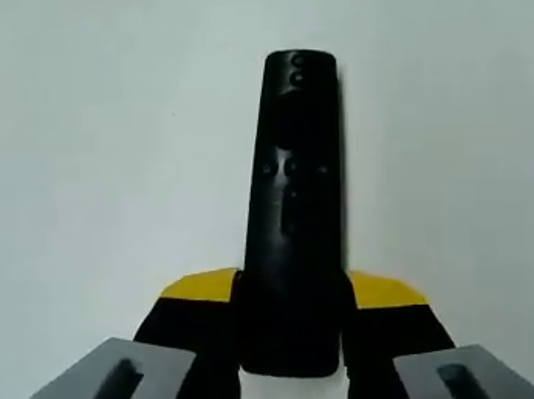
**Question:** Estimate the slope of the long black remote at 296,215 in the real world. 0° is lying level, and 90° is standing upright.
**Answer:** 4 deg

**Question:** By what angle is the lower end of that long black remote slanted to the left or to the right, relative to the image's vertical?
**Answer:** 3 deg to the left

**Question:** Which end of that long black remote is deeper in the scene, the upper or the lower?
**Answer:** the upper end

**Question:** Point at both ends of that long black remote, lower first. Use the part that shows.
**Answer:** 287,376 and 304,51

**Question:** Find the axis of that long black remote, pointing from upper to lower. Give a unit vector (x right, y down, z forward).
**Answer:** [-0.08, 0.97, -0.22]

